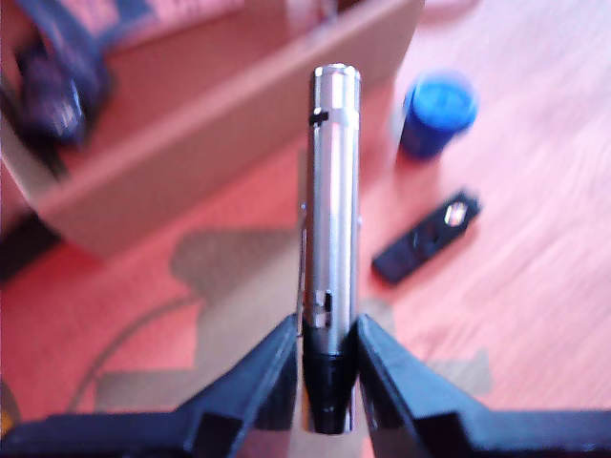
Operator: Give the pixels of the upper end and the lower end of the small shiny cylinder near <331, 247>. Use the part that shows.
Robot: <336, 64> and <327, 433>
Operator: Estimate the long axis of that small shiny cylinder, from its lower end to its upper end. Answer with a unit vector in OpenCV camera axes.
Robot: (0.04, -0.98, 0.20)
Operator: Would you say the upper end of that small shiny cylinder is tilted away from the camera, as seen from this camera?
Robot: yes
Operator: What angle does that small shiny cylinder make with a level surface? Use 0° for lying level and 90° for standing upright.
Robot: 8 degrees
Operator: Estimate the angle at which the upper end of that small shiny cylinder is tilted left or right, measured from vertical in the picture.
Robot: right by 1 degree
